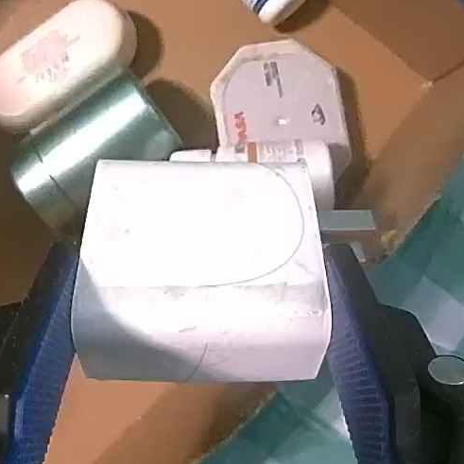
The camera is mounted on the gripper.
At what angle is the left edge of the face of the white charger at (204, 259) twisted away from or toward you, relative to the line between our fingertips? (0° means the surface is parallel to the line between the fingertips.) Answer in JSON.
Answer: {"direction": "toward", "degrees": 1}
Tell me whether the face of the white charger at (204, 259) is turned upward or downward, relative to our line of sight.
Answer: Up
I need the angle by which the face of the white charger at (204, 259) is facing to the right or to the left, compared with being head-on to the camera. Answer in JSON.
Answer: {"direction": "right", "degrees": 1}
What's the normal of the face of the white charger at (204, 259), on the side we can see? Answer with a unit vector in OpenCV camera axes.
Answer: (0.06, -0.50, -0.86)
